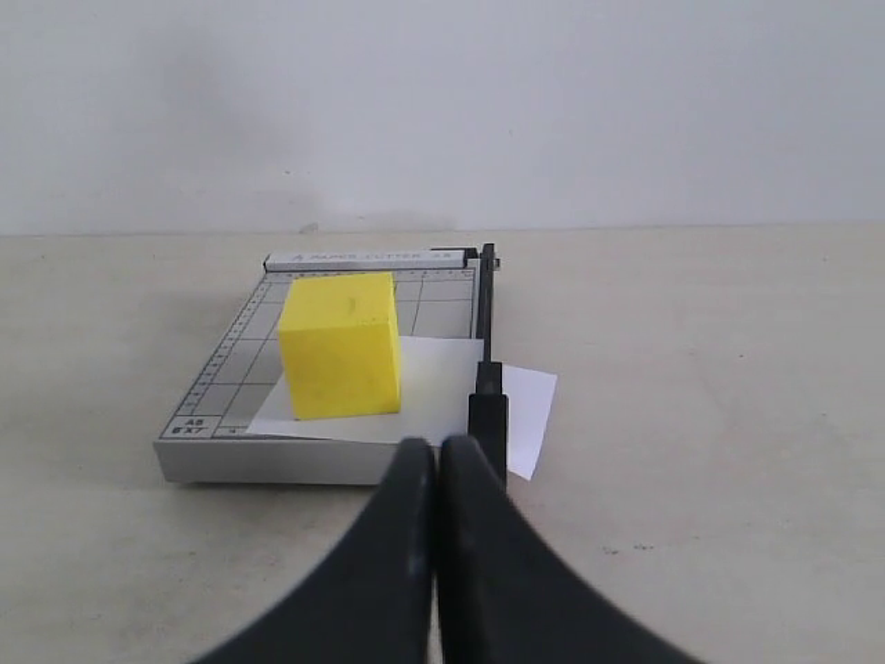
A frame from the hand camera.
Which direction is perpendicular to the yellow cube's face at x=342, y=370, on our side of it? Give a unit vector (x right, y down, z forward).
x=0.07, y=0.53, z=-0.85

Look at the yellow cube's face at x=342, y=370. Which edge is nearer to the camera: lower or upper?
Upper

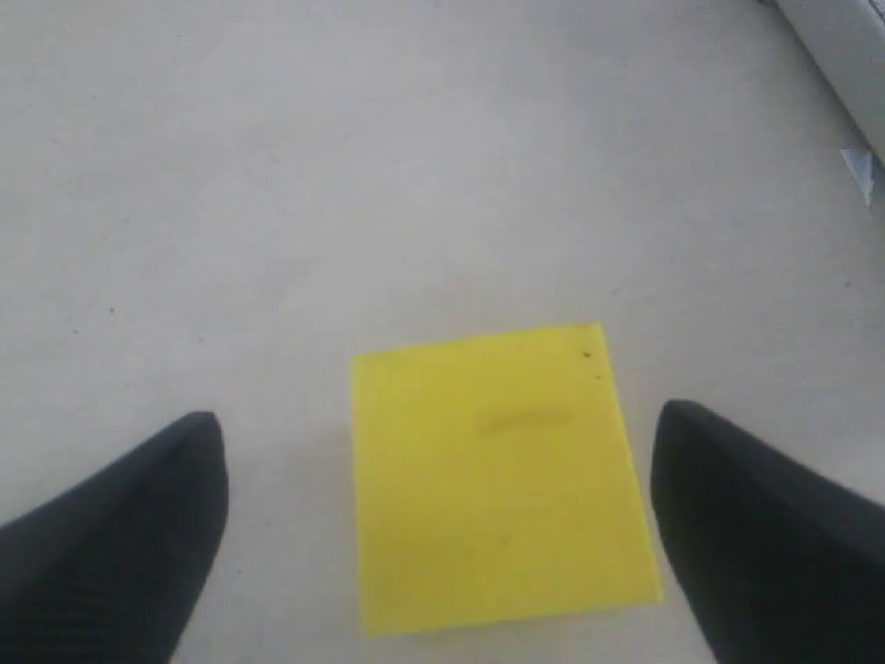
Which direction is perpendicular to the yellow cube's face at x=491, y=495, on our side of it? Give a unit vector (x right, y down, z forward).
x=-0.10, y=-0.41, z=-0.91

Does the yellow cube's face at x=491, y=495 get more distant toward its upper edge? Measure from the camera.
Yes

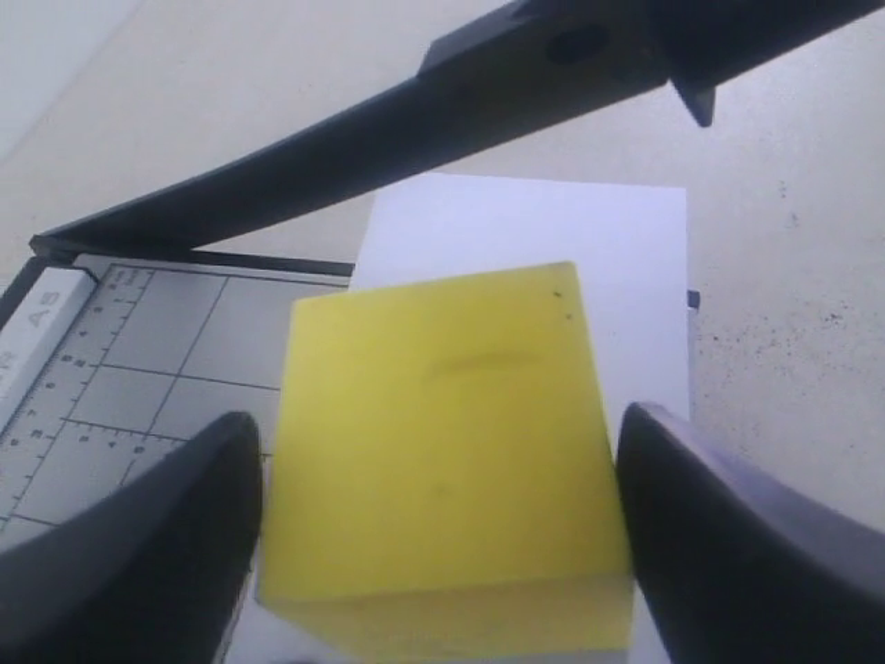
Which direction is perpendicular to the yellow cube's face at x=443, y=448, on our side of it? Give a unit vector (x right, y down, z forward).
x=-0.16, y=-0.61, z=-0.78

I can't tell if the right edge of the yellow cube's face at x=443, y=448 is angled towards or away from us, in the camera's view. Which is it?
Towards

